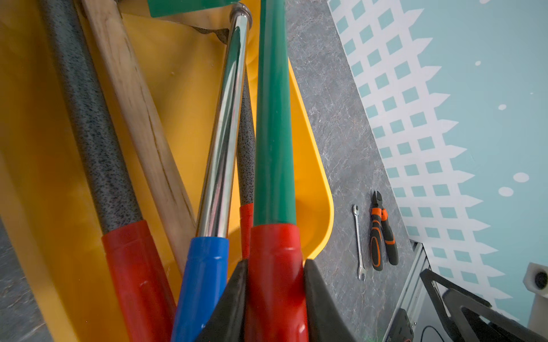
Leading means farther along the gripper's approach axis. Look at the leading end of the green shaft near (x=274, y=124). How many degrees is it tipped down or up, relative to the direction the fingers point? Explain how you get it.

Ends: upper (x=274, y=0); lower (x=274, y=225)
Axis, lower to upper (right, down, forward): x=0.00, y=-0.92, z=0.39
Fingers: x=0.01, y=-0.47, z=0.88
Result: up by 39°

